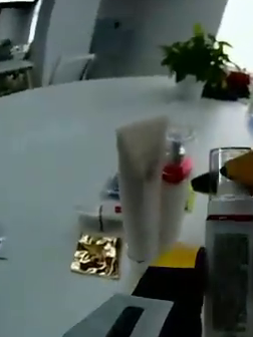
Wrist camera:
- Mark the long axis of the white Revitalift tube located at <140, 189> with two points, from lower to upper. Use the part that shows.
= <144, 262> and <143, 115>
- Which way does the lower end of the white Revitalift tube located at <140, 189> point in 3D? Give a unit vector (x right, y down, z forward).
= (0.01, 0.87, 0.49)
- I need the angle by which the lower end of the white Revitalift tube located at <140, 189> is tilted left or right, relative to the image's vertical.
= 0°.
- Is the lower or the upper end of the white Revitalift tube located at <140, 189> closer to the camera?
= Upper.
